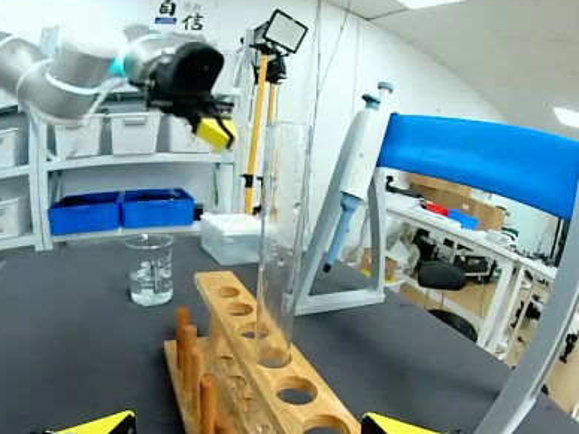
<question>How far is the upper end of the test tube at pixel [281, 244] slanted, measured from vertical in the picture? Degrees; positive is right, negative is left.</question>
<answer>4</answer>
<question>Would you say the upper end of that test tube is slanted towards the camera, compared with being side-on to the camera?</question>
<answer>yep</answer>
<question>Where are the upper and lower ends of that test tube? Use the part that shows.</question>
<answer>[289, 121] and [270, 367]</answer>
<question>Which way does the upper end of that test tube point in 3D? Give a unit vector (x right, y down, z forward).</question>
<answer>(0.08, -0.98, -0.17)</answer>
